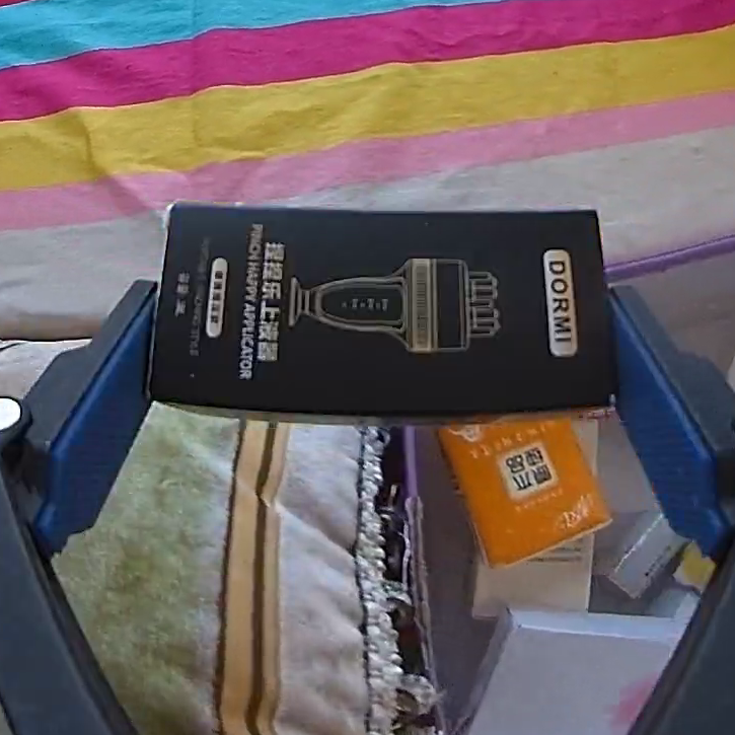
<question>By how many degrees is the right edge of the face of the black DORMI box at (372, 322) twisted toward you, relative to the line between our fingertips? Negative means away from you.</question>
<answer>-1</answer>
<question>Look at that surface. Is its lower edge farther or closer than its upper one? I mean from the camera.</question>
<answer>closer</answer>
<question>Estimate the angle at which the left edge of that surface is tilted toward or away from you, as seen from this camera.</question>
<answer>0°</answer>
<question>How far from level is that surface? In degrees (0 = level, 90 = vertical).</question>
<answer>8°</answer>
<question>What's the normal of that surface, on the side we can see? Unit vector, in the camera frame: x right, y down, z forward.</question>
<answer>(-0.01, -0.16, -0.99)</answer>
